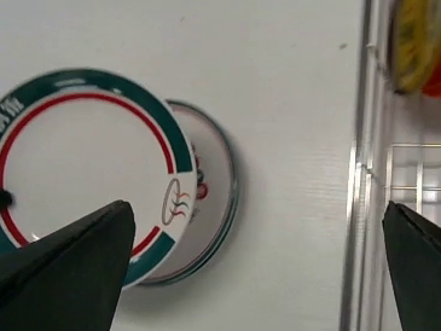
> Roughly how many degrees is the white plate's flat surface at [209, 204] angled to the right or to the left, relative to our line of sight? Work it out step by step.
Normal (right, down, forward): [-0.53, -0.25, -0.81]
Result: to the left by 34°
